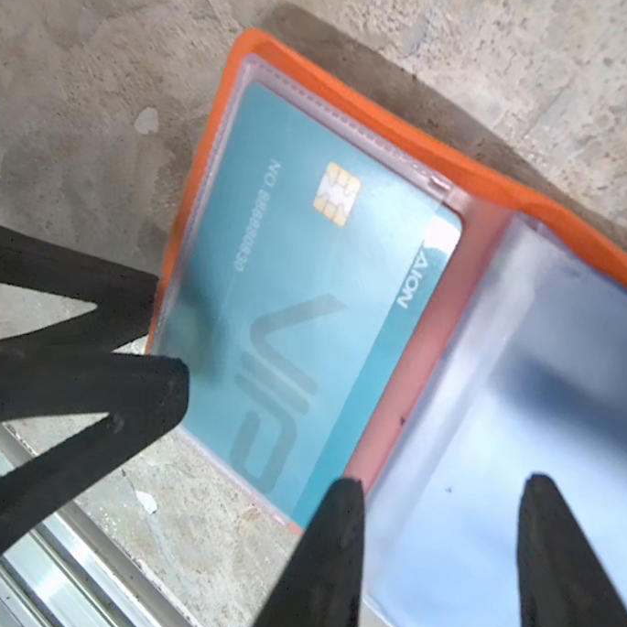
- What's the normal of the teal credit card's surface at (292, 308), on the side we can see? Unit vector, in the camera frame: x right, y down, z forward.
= (-0.53, 0.37, -0.76)
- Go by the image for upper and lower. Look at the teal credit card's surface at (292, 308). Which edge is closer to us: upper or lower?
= upper
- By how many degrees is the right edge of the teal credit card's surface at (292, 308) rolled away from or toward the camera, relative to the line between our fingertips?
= 23 deg toward
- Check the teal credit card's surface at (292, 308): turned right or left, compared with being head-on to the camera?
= left
